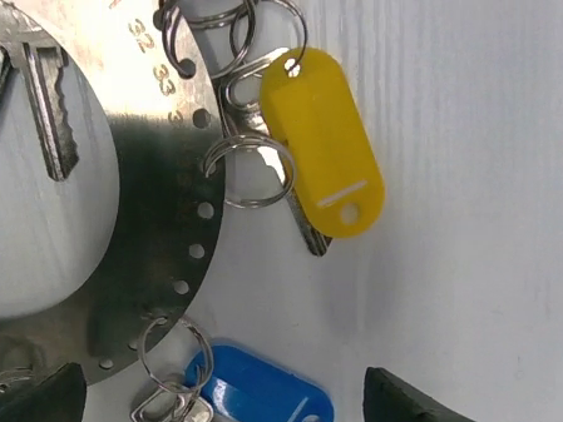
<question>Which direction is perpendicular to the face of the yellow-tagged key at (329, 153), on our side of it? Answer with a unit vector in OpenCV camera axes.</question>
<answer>x=0.13, y=0.19, z=-0.97</answer>
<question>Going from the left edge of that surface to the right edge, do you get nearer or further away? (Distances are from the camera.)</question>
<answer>further away</answer>
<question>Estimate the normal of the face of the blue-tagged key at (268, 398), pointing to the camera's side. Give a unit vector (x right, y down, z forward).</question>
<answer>x=0.09, y=0.17, z=-0.98</answer>
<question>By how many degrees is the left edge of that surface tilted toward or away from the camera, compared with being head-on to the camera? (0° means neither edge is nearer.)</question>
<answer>toward the camera by 4°</answer>
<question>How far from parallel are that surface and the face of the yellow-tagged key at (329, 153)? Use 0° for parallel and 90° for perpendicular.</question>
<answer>2°</answer>
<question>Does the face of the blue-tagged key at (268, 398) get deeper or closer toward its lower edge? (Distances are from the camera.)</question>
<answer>deeper</answer>
